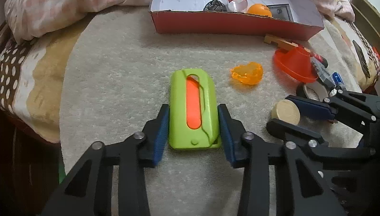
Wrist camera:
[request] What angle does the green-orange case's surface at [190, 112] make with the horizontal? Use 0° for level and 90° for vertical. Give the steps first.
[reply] Normal (right, down, forward): (-0.07, -0.34, -0.94)
Up: (0.03, -0.38, -0.92)
Result: 7 deg
